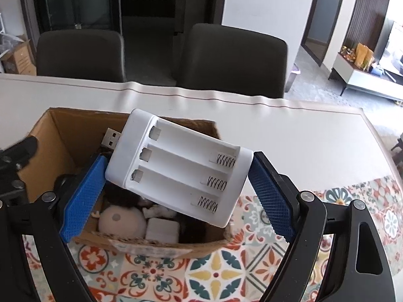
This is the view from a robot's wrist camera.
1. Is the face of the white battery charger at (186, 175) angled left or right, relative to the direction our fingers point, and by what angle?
Left by 6°
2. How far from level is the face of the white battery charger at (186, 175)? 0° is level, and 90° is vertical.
33°
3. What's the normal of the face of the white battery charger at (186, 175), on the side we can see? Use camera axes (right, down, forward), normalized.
[0.03, -0.08, -1.00]
